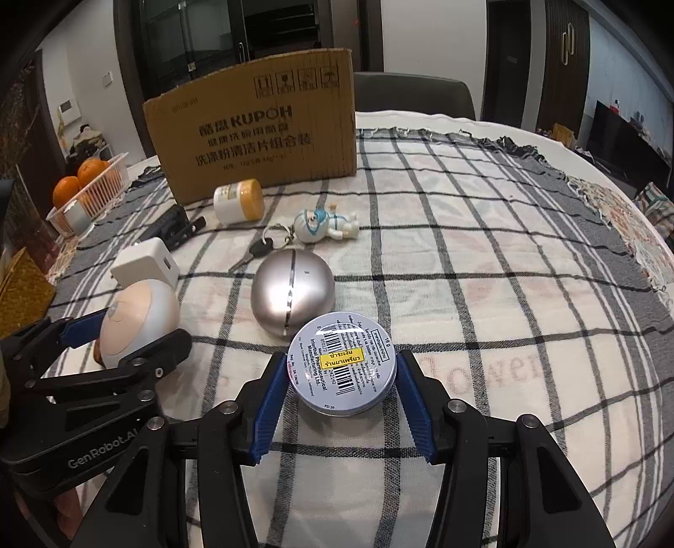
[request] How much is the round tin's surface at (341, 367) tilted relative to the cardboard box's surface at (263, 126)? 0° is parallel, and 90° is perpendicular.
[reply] 89°
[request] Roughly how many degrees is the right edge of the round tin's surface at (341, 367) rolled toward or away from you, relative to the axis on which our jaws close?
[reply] 6° toward me
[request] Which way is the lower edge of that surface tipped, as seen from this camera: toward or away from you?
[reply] toward me
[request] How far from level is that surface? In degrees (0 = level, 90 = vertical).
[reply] 2°
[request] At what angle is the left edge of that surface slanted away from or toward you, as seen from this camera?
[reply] 6° away from me
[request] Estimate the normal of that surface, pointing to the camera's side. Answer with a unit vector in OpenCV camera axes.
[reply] (-0.11, -0.66, -0.74)
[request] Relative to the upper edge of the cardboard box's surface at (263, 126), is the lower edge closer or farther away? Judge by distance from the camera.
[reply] farther away
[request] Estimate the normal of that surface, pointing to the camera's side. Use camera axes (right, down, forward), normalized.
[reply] (0.07, 0.75, -0.65)
